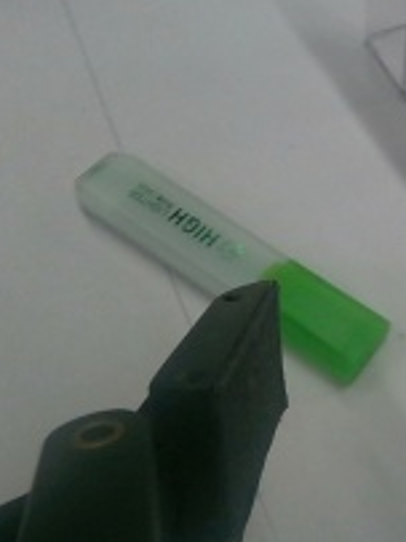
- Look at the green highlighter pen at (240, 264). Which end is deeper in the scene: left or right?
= left
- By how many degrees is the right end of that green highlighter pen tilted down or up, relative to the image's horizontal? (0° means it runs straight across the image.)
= down by 31°
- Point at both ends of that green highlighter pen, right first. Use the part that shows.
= (378, 348) and (86, 170)
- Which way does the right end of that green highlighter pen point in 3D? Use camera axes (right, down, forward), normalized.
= x=0.73, y=0.48, z=-0.49
